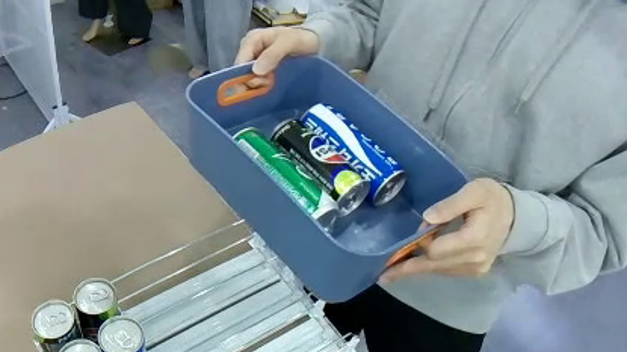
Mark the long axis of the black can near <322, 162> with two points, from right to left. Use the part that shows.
<363, 201> and <280, 125>
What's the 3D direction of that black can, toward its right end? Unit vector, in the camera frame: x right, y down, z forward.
(0.65, 0.63, -0.43)
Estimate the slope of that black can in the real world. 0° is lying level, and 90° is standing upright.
1 deg
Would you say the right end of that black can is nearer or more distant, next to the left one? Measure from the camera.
nearer
